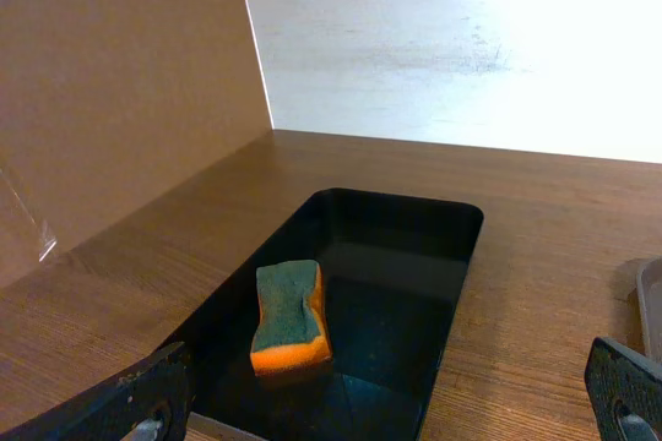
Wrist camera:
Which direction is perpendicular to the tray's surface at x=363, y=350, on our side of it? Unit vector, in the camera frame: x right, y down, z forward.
x=-0.14, y=-0.84, z=-0.53
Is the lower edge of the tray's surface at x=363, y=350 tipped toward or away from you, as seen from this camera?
toward
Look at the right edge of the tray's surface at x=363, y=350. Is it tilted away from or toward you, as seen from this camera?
toward
